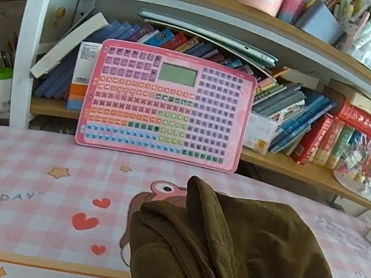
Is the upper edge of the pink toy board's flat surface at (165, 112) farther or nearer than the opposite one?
farther
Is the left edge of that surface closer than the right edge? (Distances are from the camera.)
yes
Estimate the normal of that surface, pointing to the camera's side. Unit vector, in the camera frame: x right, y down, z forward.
[0.22, -0.08, -0.97]
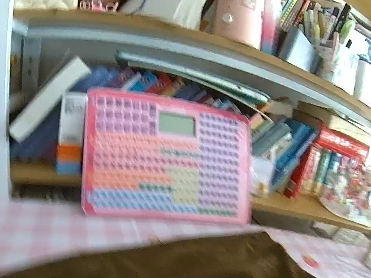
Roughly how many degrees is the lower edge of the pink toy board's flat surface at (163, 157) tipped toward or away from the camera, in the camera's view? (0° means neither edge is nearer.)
10° toward the camera
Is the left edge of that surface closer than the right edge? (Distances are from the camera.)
yes
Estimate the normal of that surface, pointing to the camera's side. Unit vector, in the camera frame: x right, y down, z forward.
[0.42, -0.22, -0.88]
